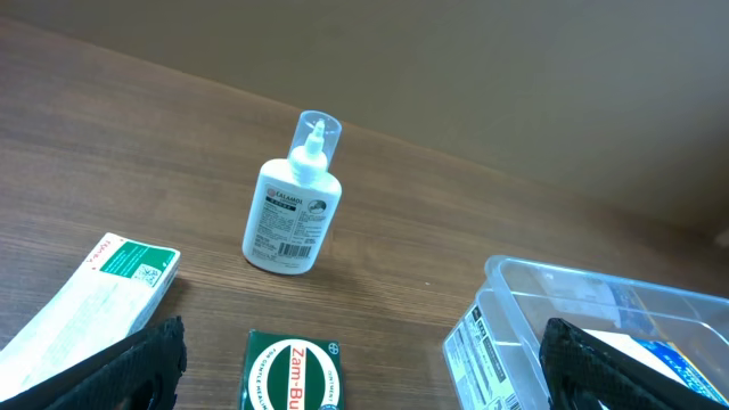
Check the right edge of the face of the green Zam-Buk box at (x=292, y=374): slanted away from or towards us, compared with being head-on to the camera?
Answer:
away
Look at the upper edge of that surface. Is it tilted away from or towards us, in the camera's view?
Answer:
away
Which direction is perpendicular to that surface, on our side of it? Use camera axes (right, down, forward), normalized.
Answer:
(0.35, -0.74, -0.58)
